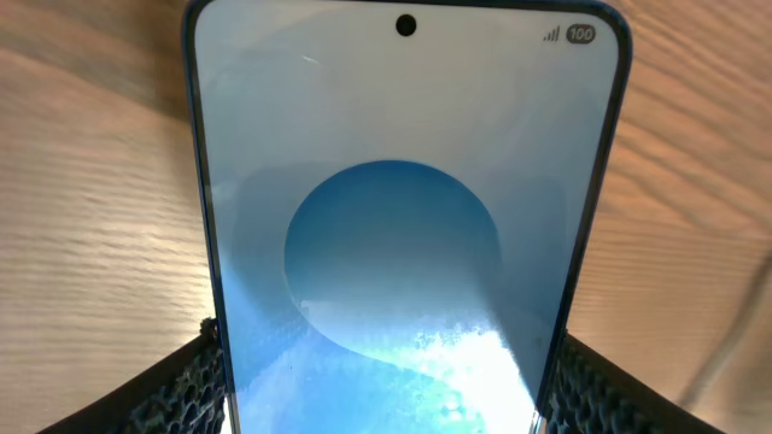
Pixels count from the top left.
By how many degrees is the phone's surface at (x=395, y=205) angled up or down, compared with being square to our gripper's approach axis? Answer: 6 deg up
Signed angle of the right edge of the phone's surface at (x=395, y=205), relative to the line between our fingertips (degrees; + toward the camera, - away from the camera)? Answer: 1
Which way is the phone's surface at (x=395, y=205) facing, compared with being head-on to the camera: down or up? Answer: Down
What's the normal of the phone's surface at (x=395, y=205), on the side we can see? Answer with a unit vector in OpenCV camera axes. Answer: (-0.02, 0.35, -0.94)
